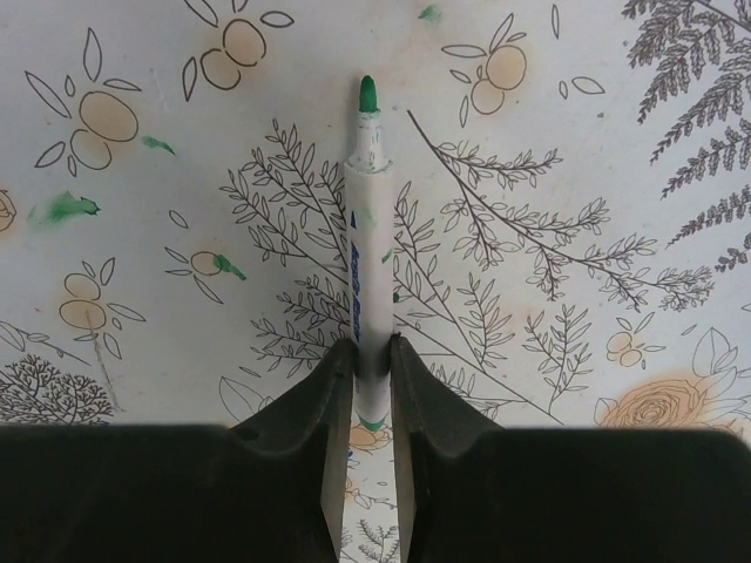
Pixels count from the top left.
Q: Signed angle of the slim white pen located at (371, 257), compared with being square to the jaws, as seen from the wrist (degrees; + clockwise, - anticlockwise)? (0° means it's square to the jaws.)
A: 0
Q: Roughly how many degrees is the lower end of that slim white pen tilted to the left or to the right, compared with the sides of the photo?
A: right by 1°
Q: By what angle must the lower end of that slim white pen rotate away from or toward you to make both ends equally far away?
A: turn it toward me by 31°
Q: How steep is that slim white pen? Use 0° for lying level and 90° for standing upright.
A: 3°
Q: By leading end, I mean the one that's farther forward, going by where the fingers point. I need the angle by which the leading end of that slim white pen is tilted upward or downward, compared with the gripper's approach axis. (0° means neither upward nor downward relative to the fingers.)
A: up by 70°
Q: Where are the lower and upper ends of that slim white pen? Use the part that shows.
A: (373, 429) and (368, 76)
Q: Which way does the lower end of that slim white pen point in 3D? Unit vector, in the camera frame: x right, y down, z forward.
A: [0.01, 0.87, 0.49]
